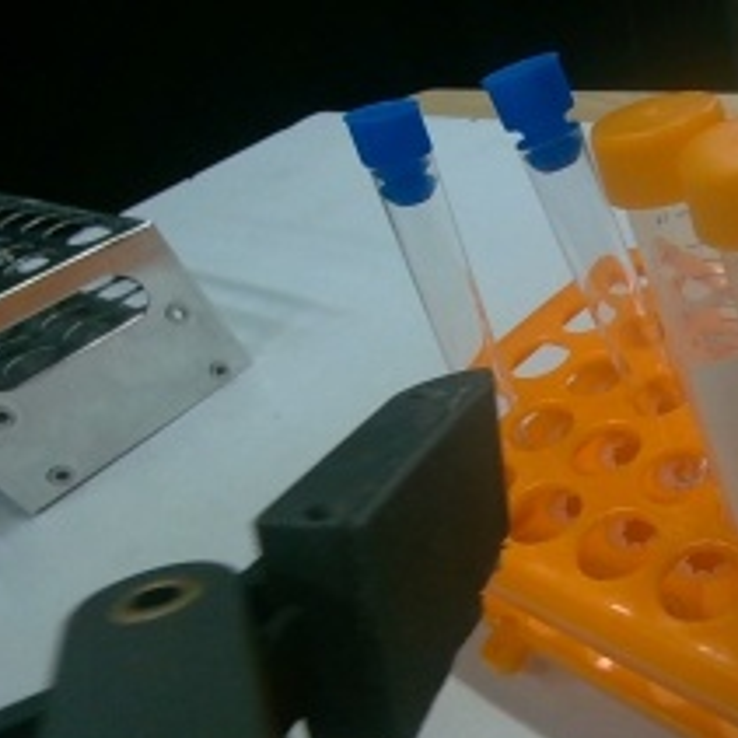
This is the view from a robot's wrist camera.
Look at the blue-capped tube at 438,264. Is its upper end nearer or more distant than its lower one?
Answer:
nearer
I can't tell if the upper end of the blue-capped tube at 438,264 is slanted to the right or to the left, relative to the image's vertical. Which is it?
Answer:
left
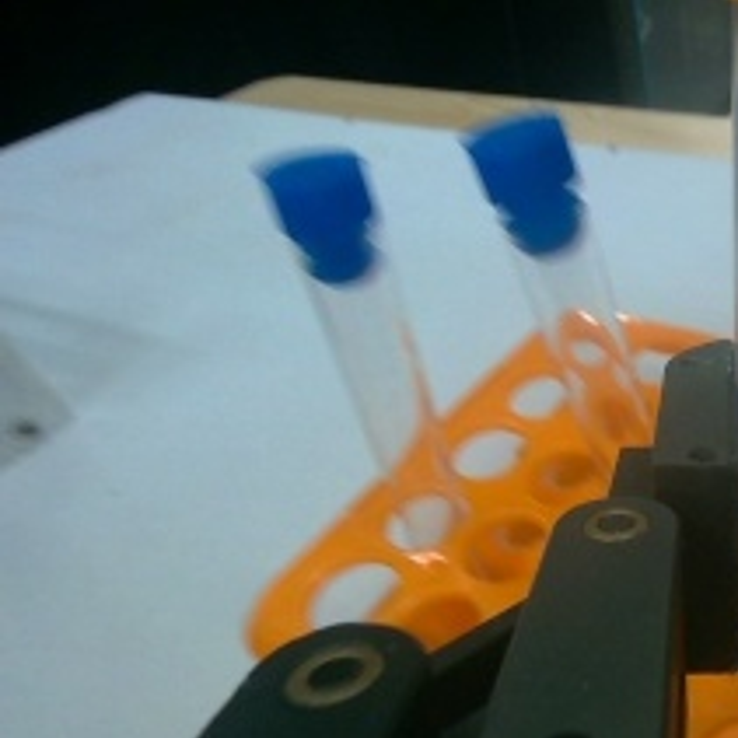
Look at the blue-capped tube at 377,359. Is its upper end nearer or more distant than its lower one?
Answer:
nearer
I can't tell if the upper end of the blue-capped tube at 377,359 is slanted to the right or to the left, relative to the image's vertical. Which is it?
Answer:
left
